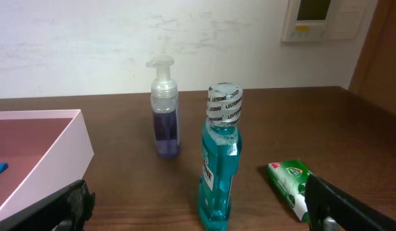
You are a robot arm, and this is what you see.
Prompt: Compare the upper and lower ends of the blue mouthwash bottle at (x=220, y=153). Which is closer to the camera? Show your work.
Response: Ends: lower (x=210, y=230); upper (x=228, y=83)
Axis, upper to lower (right, down, forward): x=-0.05, y=0.90, z=0.44
Result: upper

